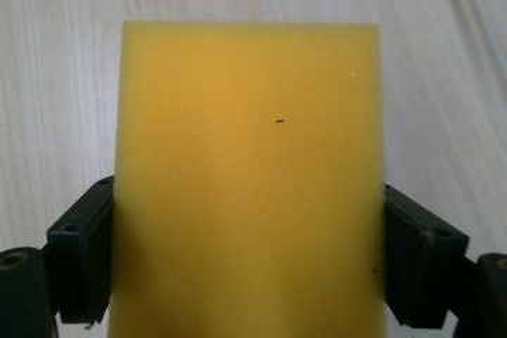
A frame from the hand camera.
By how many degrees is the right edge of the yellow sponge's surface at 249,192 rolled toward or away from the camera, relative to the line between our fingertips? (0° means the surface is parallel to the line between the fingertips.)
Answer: 2 degrees toward
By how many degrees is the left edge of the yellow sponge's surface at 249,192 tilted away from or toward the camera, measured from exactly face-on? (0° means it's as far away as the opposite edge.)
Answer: 6 degrees toward
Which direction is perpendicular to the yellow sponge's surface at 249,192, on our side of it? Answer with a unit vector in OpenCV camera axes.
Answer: x=0.12, y=-0.01, z=-0.99
